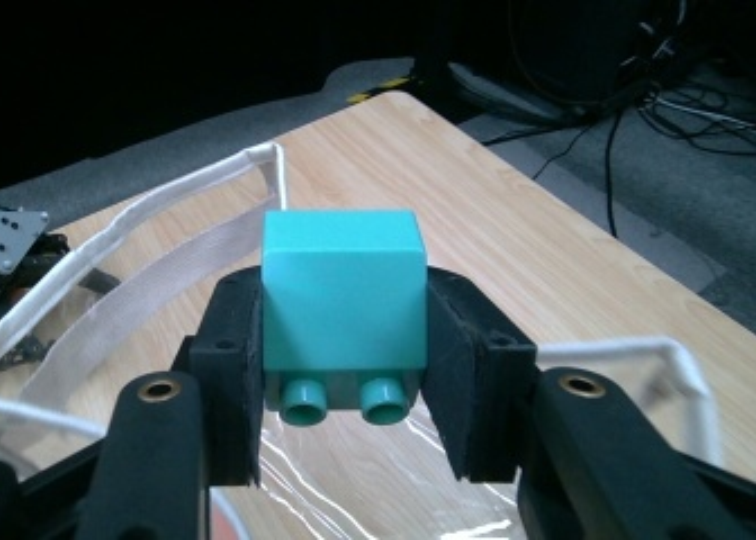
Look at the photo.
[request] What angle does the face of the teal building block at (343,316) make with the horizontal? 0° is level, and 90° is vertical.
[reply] 40°.
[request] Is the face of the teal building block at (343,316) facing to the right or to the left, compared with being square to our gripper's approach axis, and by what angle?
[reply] 0°.
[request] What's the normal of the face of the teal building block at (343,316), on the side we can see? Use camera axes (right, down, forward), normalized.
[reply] (0.17, 0.01, -0.99)
